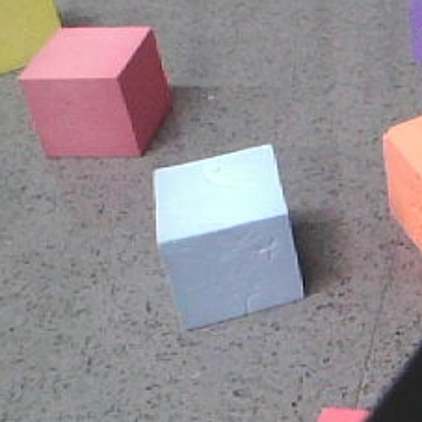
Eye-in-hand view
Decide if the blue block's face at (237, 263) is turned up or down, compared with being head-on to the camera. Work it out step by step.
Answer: Normal (right, down, forward): [0.10, 0.61, -0.79]
Result: down
